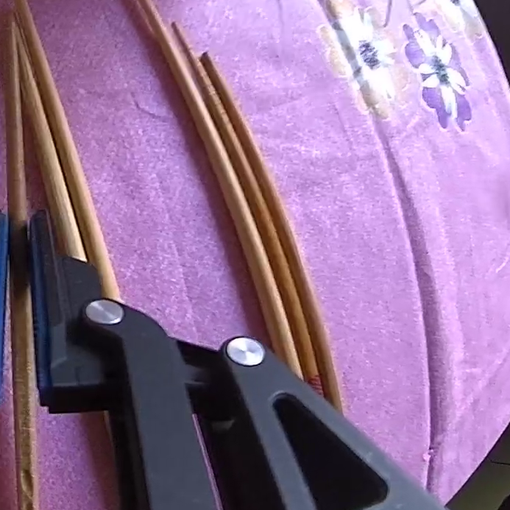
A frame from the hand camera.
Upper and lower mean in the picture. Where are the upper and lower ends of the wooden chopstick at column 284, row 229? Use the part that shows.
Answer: column 204, row 53 and column 337, row 412
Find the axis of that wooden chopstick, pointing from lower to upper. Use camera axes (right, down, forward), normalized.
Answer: [-0.37, -0.91, -0.18]
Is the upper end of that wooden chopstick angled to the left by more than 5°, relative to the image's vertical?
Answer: Yes
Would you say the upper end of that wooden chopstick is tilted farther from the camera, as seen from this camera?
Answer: No
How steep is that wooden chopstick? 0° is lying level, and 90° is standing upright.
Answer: 1°
